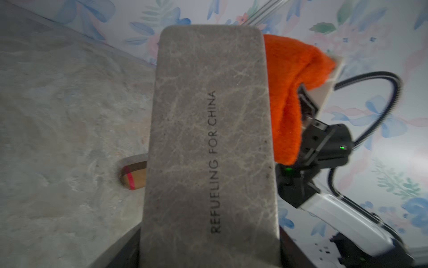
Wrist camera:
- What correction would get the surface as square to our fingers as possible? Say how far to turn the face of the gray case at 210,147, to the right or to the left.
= 0°
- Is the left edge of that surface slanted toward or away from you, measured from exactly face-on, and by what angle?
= 0°
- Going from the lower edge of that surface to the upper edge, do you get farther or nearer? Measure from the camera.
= farther
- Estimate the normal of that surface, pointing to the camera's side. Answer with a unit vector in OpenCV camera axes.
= (0.02, -0.28, -0.96)
